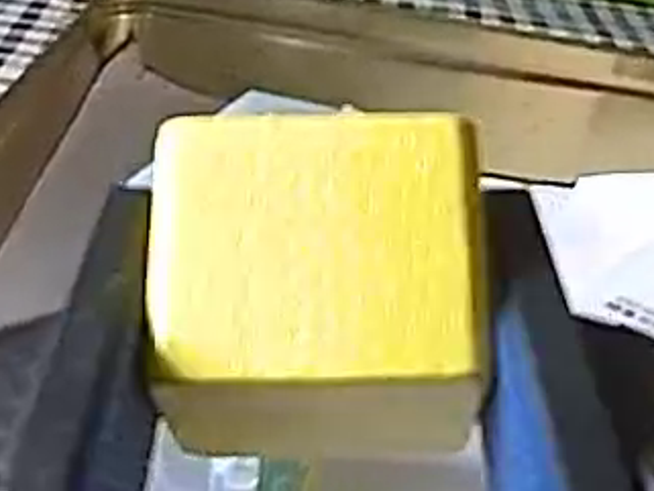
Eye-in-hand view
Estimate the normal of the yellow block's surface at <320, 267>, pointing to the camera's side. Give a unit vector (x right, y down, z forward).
(-0.03, -0.39, -0.92)

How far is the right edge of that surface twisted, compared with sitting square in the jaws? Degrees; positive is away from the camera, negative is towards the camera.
-3

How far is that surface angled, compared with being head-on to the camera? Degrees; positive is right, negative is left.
-2

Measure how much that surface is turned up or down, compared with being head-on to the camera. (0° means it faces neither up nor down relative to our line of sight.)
22° up.

